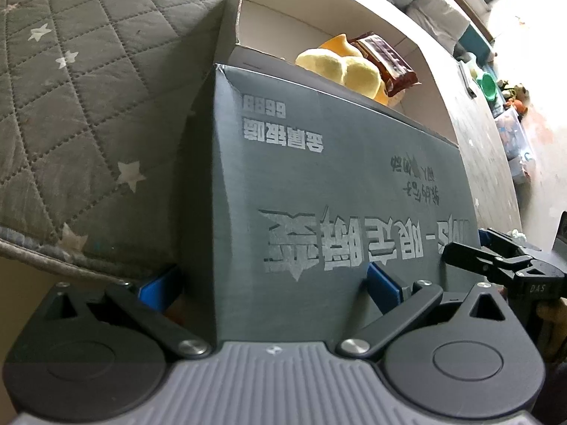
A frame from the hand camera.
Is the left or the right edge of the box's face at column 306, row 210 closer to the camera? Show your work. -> Normal (right, down, forward): x=0.46, y=-0.15, z=-0.88
Result: The left edge
